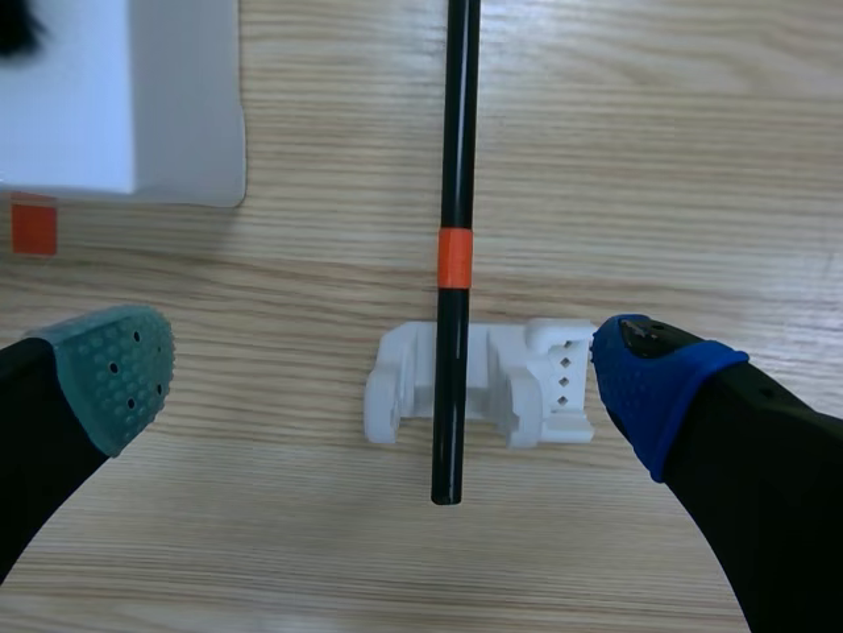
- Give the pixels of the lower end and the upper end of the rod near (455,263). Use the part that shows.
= (446,504) and (464,0)
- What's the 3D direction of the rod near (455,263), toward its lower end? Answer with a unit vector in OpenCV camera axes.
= (-0.03, 1.00, 0.09)
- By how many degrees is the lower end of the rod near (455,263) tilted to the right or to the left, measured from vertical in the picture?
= left by 2°
